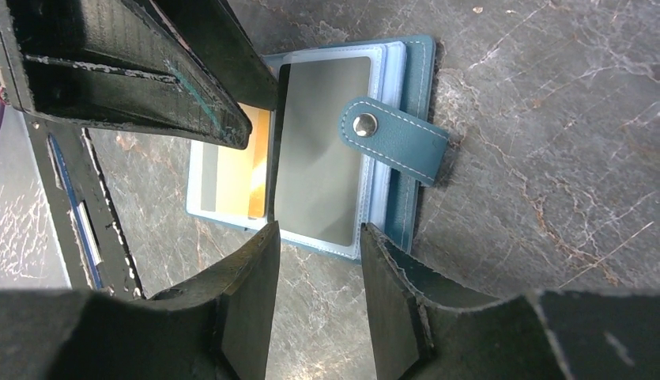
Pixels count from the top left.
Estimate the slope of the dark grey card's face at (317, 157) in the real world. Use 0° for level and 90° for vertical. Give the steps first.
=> Normal (right, down, forward): (-0.58, -0.02, -0.82)
Up: (-0.54, 0.02, -0.84)
Result: 3°
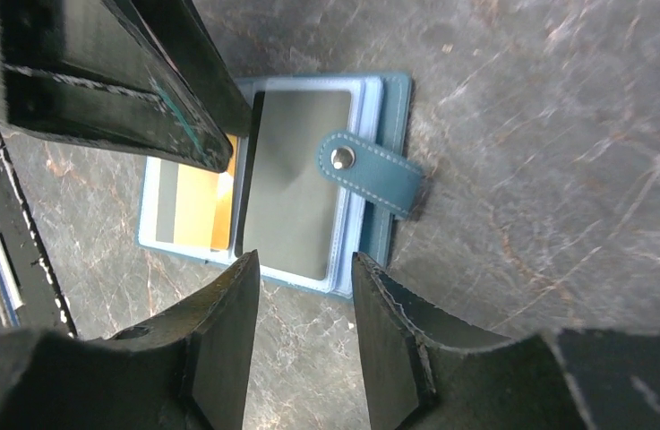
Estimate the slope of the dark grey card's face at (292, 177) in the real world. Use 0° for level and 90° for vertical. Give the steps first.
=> Normal (right, down, forward): (-0.43, -0.06, -0.90)
Up: (-0.42, -0.01, -0.91)
Result: 3°
